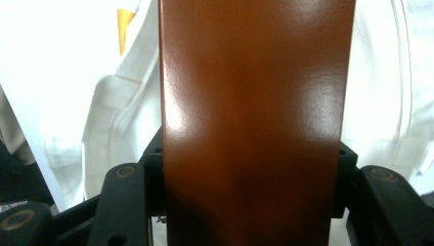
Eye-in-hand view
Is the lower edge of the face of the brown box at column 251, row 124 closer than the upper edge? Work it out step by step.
Normal (right, down, forward): (-0.03, 0.17, -0.99)
Result: no

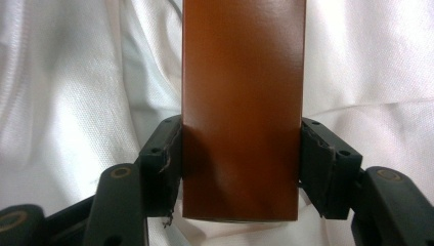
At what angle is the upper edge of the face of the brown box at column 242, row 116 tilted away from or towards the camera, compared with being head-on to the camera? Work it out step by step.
Normal (right, down, forward): (-0.06, 0.06, -1.00)
Result: 2° towards the camera

